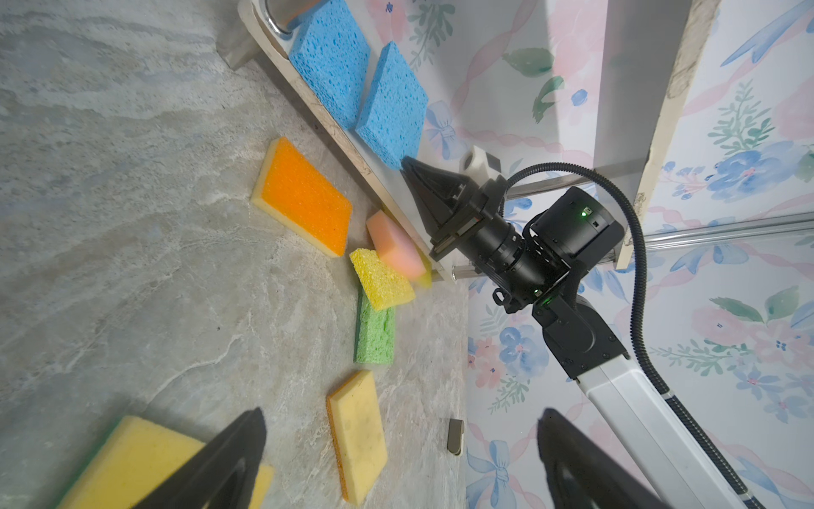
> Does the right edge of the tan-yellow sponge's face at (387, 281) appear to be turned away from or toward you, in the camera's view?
away
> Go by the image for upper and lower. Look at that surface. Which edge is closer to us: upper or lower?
lower
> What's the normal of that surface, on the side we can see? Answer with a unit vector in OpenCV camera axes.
x=0.82, y=-0.50, z=-0.28
